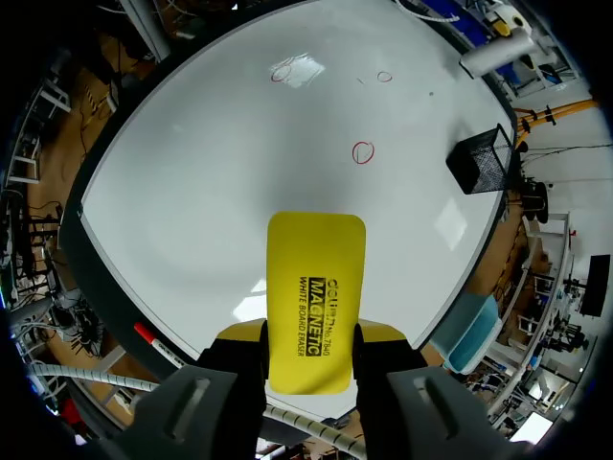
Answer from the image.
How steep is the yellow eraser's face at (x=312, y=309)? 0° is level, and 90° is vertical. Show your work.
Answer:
Normal (right, down, forward): x=0.03, y=-0.07, z=-1.00
Up: x=0.12, y=0.03, z=-0.99
Result: 8 deg.
